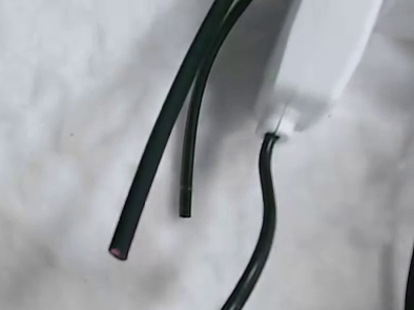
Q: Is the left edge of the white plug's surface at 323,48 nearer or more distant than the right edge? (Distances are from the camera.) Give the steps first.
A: Normal (right, down, forward): (0.12, -0.17, -0.98)
Result: nearer
